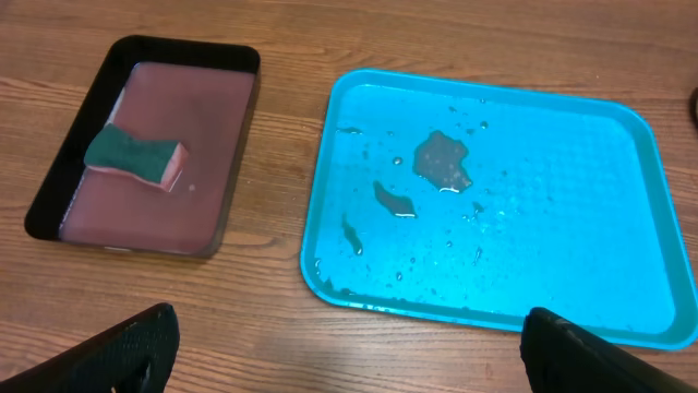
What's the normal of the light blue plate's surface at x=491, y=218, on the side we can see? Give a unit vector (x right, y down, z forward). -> (0.05, -0.40, -0.91)
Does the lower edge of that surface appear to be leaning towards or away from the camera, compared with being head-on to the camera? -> Towards the camera.
